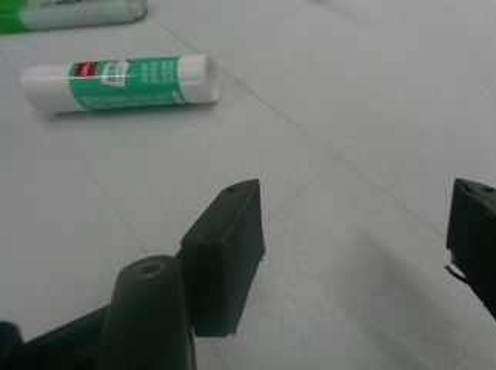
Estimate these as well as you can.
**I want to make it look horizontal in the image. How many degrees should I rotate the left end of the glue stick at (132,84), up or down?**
turn it up by 4°

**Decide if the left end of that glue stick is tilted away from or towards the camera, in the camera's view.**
away

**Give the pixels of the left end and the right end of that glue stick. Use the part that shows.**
(23,90) and (218,78)

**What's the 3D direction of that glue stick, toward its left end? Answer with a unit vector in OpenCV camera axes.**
[-0.97, 0.06, 0.22]

